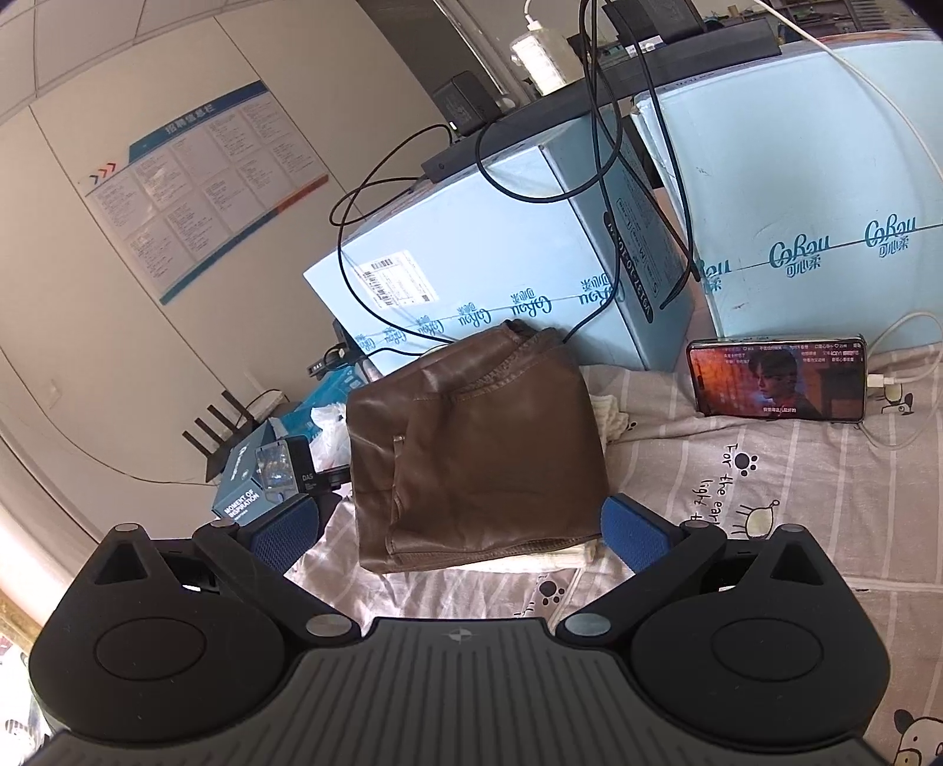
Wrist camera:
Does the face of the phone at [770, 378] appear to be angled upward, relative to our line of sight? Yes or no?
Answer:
no
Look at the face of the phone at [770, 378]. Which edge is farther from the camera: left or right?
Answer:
left
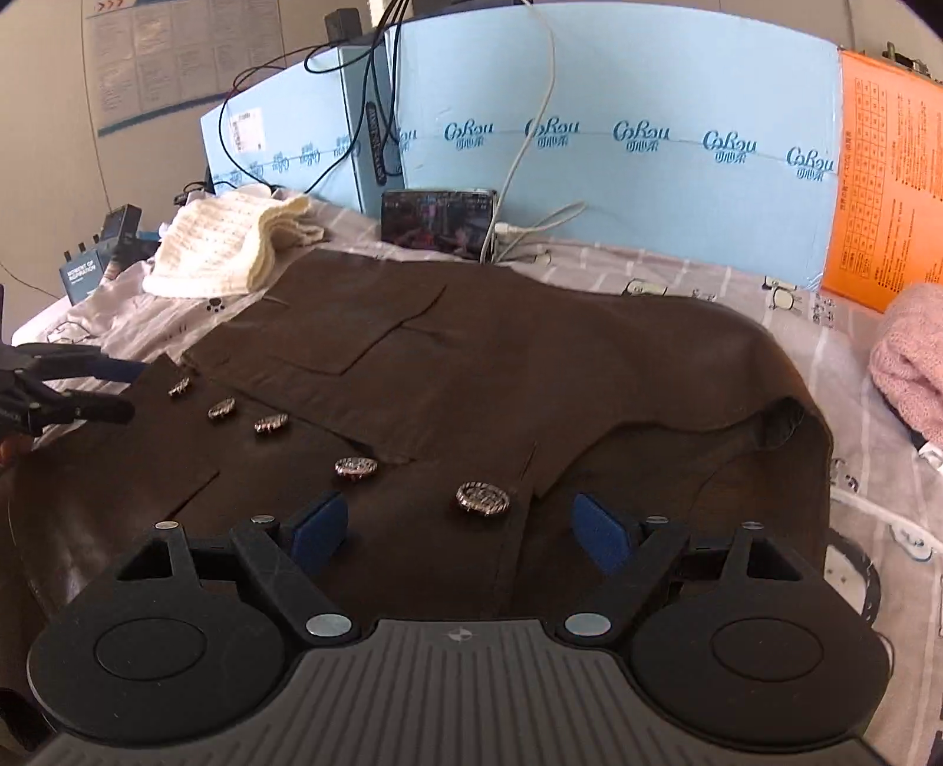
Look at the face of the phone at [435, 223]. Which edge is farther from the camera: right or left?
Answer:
left
